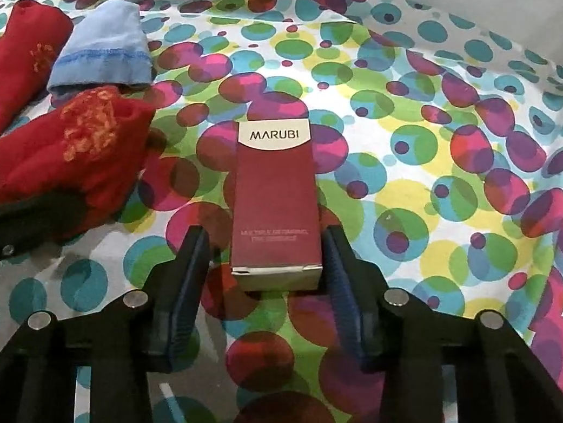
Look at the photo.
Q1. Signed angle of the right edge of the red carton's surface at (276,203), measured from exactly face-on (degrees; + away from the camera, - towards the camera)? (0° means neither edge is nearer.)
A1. -2

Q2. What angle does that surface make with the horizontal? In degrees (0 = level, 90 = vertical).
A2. 2 deg

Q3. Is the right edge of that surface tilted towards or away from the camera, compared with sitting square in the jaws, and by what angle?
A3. 3 deg towards

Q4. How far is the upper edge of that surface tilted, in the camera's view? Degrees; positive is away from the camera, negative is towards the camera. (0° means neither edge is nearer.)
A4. 27

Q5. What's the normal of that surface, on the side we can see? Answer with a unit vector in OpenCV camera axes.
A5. x=-0.01, y=-0.43, z=-0.90

